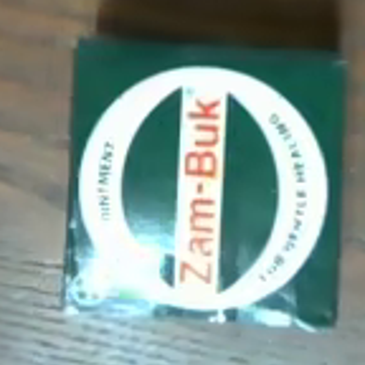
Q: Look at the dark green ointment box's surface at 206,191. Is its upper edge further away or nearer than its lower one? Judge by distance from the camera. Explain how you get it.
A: Normal (right, down, forward): x=-0.08, y=0.24, z=-0.97
Result: Nearer.
